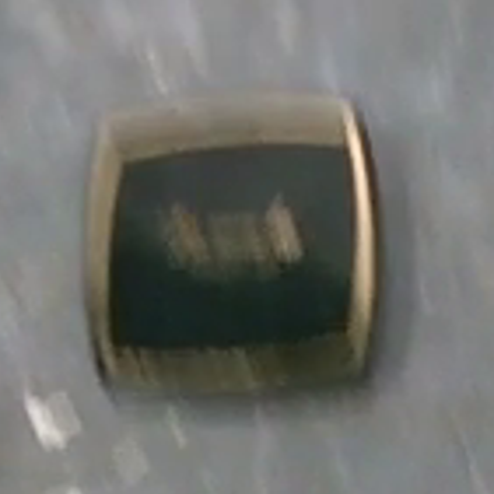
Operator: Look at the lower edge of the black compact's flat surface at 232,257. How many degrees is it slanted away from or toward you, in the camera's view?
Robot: 25 degrees toward.
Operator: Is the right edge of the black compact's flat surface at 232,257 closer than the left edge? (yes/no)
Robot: Yes.
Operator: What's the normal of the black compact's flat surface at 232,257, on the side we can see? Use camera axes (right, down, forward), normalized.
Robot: x=-0.17, y=-0.43, z=-0.89
